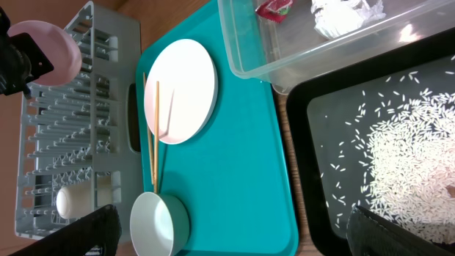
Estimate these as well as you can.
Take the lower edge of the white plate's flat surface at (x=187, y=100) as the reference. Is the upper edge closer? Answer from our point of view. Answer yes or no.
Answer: no
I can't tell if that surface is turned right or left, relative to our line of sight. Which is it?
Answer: left
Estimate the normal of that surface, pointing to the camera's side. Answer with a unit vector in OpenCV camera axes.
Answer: x=-0.62, y=-0.08, z=-0.78
